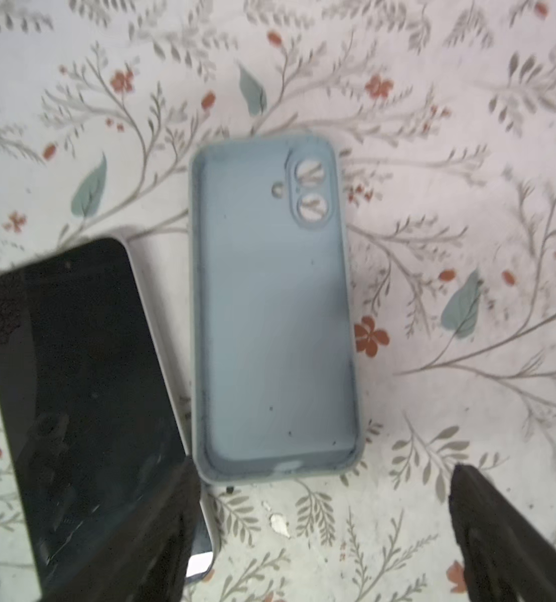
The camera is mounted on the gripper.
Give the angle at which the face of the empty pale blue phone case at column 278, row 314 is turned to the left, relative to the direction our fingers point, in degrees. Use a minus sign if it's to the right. 0
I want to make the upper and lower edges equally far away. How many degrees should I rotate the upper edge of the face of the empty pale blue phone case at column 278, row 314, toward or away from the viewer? Turn it 6° toward the viewer.
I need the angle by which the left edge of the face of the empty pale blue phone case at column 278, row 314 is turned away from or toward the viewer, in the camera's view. 7° away from the viewer.
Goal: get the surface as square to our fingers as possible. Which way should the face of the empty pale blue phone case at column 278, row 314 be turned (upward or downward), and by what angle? Turn it 36° downward.
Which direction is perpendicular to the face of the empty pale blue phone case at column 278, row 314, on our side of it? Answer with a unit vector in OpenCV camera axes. x=-0.13, y=-0.14, z=-0.98
